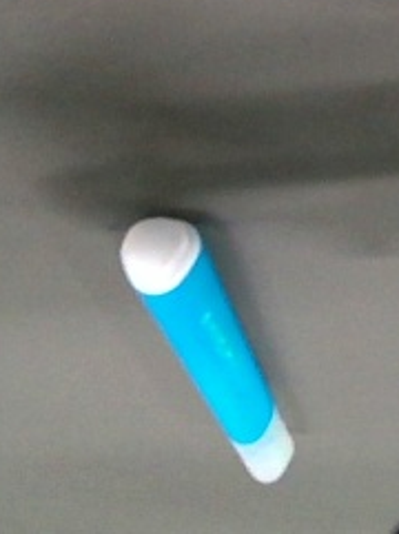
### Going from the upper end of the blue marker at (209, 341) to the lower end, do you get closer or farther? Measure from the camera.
farther

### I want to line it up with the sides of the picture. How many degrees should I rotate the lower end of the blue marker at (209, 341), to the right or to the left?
turn it left by 28 degrees

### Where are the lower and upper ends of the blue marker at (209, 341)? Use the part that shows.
(282, 475) and (143, 219)

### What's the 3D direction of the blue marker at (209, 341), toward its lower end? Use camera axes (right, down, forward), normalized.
[0.24, 0.48, 0.85]

